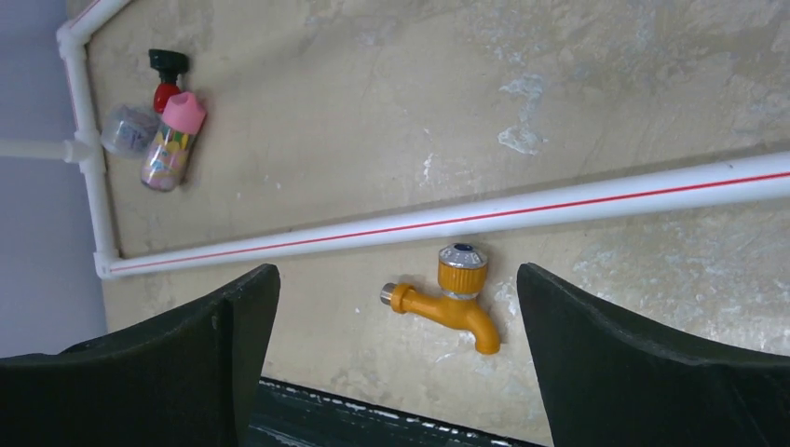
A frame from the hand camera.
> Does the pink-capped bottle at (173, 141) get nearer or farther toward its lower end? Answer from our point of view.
farther
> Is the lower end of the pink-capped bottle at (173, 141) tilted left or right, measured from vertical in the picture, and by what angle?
20 degrees left
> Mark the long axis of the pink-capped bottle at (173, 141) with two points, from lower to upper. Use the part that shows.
(155, 189) and (190, 92)
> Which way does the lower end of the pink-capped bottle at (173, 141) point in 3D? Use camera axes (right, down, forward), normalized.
[-0.51, 0.78, 0.36]
